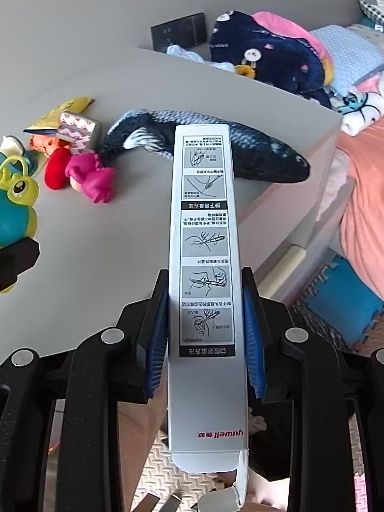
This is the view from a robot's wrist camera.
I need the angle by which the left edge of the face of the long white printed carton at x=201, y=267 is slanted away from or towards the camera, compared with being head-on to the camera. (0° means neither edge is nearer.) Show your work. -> Normal (right, down, forward): (-0.04, -0.35, -0.94)
Result: away by 1°
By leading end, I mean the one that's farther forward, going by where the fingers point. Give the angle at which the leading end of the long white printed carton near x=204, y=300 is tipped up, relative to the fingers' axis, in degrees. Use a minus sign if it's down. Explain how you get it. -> Ends: upper x=199, y=124; lower x=209, y=472
Axis, lower to upper (right, down, forward): (-0.01, -0.94, 0.34)
Fingers: (0.04, -0.42, 0.91)
Result: 45
